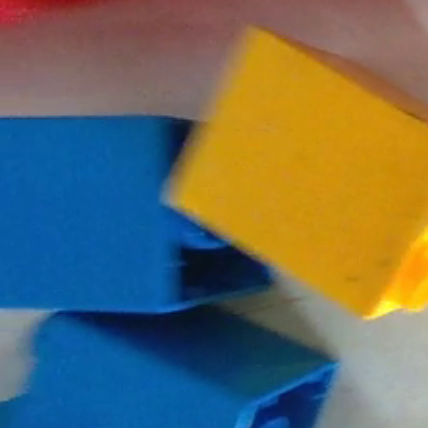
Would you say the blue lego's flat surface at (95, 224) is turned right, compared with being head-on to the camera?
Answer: No.
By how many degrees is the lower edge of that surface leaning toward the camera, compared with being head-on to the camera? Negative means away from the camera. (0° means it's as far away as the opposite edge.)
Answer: -2
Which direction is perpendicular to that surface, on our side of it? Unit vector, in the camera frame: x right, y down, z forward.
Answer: (-0.54, 0.02, -0.84)
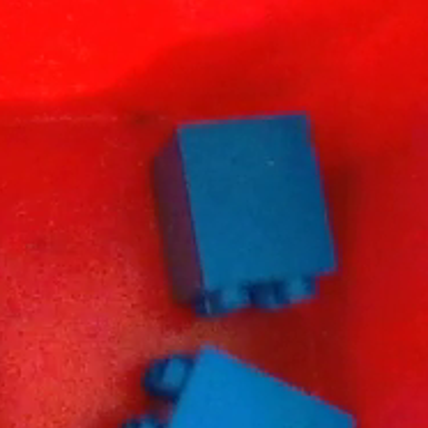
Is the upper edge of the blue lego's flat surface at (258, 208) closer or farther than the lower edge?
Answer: Farther.
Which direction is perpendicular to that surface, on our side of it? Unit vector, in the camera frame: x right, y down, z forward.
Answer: (0.26, -0.20, -0.94)
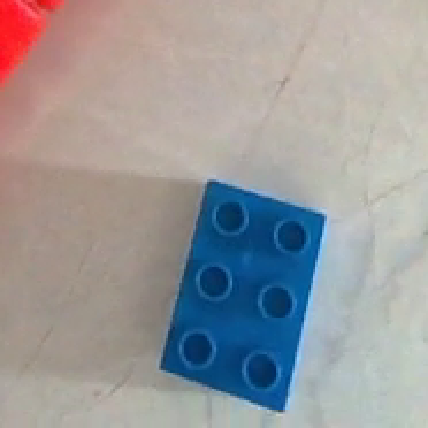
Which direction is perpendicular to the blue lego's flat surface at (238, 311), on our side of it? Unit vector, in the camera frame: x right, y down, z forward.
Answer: (-0.03, -0.02, -1.00)
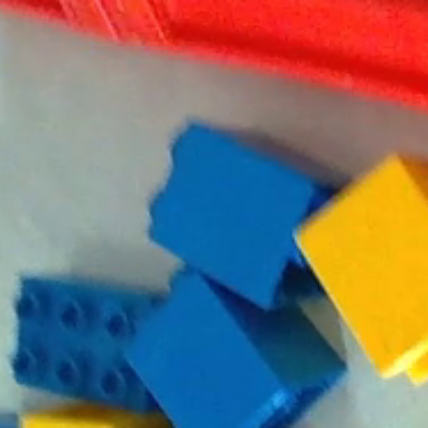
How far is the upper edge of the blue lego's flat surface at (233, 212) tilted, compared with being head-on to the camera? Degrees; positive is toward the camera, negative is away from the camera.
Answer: -2
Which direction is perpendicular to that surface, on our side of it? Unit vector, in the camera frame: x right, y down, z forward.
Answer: (-0.57, -0.02, -0.82)
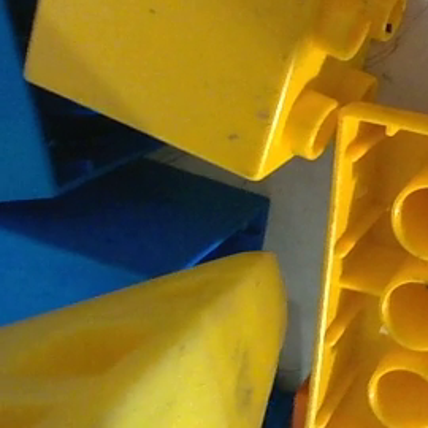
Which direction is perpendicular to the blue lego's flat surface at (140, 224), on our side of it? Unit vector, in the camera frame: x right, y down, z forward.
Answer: (0.13, -0.85, -0.52)
